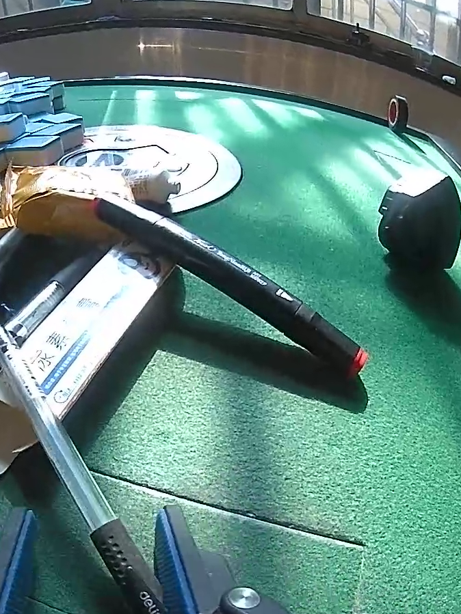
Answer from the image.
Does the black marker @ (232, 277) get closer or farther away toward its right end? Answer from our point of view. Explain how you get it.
Ends: right (362, 368); left (92, 202)
Axis, left to right (right, down, forward): (0.83, 0.53, -0.19)
Result: closer
